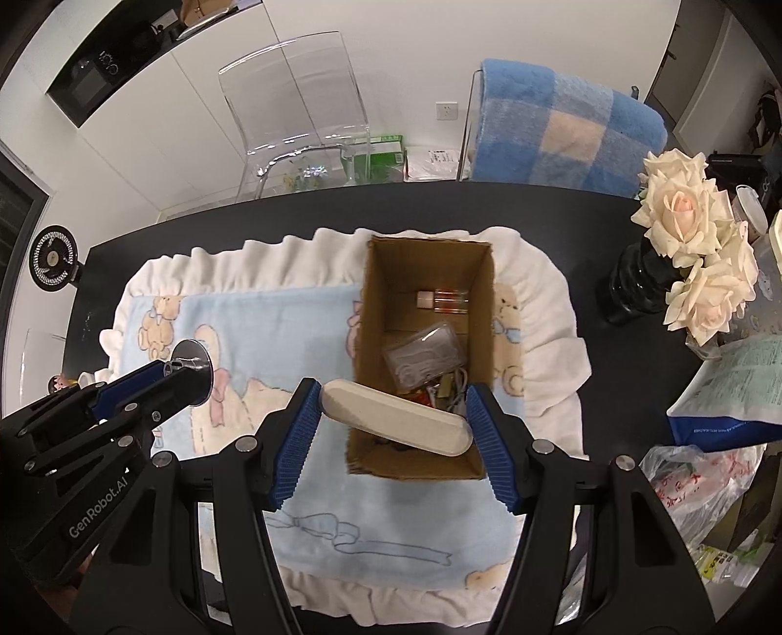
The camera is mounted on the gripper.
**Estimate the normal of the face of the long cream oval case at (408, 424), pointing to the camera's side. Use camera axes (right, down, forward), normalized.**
x=-0.11, y=-0.04, z=-0.99

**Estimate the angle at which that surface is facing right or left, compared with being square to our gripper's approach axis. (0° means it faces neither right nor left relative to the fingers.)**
left by 6°

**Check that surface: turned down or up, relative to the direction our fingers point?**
up

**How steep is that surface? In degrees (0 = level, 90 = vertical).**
15°

